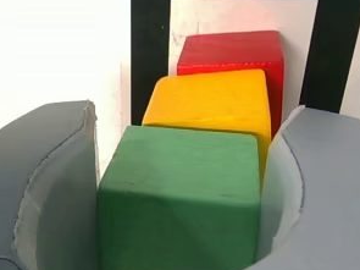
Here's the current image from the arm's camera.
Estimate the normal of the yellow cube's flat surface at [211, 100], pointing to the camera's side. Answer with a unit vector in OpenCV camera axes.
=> (-0.07, -0.87, -0.48)
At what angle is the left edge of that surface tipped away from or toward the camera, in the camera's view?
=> away from the camera by 6 degrees
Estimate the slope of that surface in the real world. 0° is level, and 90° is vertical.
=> 88 degrees
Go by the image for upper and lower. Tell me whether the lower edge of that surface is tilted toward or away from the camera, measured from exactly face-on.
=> toward the camera
